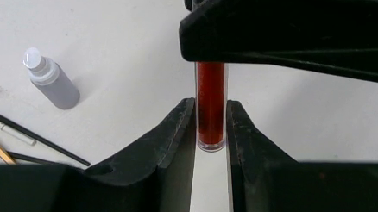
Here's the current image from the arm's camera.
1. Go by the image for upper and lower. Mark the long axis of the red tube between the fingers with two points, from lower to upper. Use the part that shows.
(211, 151) and (212, 62)
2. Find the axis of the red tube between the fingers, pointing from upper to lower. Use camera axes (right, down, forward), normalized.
x=0.03, y=0.78, z=0.62
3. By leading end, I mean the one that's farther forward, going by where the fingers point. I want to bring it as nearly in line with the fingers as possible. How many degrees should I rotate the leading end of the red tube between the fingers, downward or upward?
turn it 72° down
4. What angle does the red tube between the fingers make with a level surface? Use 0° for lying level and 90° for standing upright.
58°
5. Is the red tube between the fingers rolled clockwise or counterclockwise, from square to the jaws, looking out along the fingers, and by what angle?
2° CW
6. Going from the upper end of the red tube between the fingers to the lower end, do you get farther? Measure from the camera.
yes
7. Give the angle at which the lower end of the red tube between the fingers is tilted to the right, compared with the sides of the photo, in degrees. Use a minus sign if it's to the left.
-1
